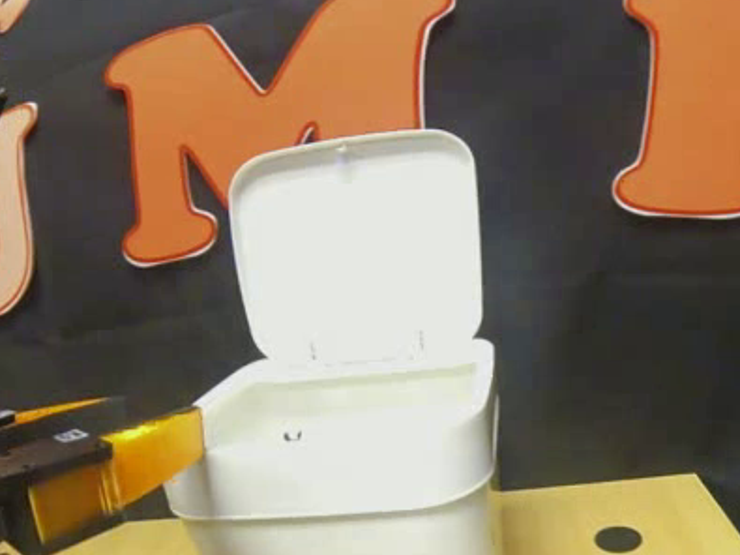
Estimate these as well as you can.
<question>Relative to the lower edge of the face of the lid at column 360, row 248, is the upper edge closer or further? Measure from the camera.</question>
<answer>Closer.</answer>
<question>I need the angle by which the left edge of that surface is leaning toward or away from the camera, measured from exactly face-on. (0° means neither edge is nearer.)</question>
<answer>Away by 16 degrees.</answer>
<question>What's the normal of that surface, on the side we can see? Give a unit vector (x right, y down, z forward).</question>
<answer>(-0.25, 0.22, -0.94)</answer>
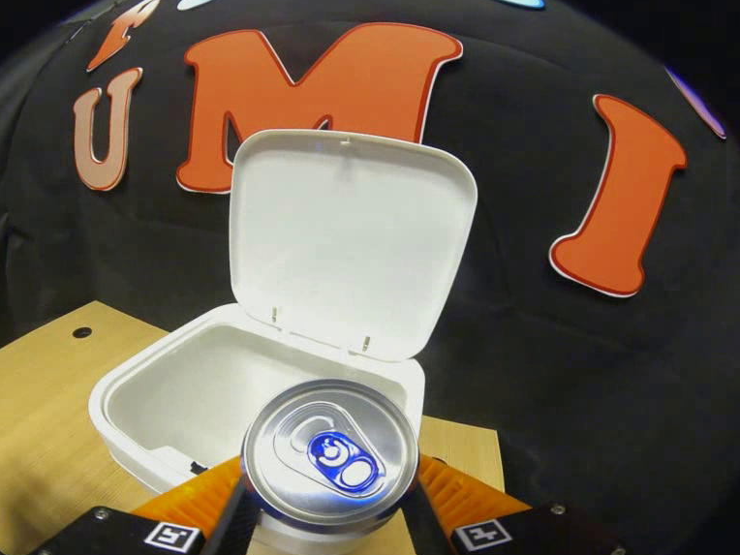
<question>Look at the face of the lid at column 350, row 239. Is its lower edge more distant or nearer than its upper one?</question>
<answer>More distant.</answer>
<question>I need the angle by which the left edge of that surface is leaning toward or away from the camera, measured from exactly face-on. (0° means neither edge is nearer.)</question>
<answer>Away by 20 degrees.</answer>
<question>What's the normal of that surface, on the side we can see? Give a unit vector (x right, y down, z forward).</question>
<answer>(-0.28, 0.34, -0.90)</answer>
